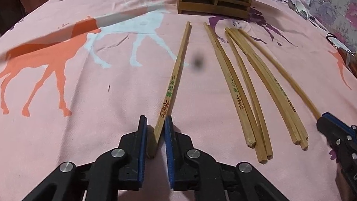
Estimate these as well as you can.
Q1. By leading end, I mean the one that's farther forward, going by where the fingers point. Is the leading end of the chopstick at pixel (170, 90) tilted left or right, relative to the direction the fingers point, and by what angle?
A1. 18° right

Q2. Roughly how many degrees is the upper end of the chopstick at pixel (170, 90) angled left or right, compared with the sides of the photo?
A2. 17° right

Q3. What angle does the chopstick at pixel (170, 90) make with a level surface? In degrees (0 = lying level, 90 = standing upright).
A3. 1°

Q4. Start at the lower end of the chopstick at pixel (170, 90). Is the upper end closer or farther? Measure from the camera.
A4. farther

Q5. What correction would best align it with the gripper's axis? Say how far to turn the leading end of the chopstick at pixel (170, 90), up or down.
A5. turn it 28° down

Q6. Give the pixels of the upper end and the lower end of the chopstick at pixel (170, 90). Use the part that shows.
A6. (190, 21) and (149, 157)

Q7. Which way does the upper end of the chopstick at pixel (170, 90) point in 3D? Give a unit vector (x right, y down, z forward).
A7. [0.18, -0.75, 0.64]

